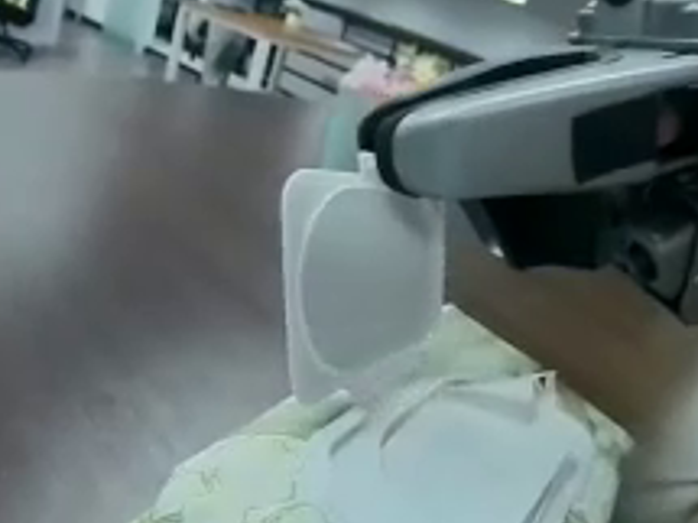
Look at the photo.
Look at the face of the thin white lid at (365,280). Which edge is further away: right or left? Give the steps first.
Normal (right, down, forward): [0.53, 0.20, -0.83]
Result: right
